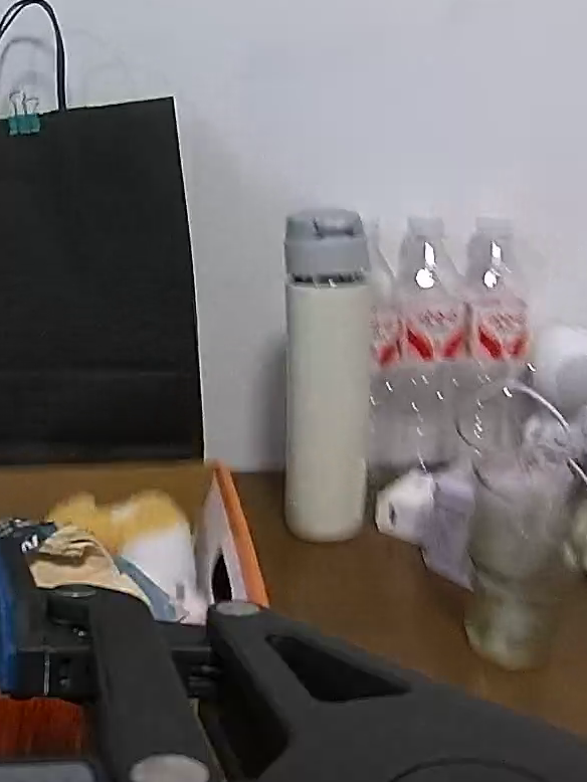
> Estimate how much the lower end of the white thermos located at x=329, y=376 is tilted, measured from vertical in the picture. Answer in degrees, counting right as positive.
0
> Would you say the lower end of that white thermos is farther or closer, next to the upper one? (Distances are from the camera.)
farther
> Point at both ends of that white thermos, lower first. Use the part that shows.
x=321, y=542 and x=323, y=209
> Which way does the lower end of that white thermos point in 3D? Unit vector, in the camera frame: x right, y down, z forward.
(0.00, 0.96, 0.28)
